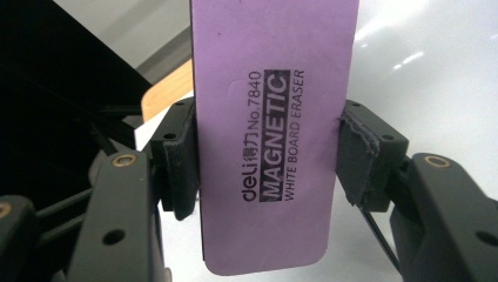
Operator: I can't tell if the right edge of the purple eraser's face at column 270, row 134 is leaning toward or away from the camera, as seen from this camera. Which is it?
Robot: away
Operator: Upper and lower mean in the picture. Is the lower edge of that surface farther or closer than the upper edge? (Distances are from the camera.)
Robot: farther
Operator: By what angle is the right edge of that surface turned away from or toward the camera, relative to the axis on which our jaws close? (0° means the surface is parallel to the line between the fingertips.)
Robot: 6° away
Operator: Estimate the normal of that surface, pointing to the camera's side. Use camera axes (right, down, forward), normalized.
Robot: x=0.10, y=0.25, z=-0.96
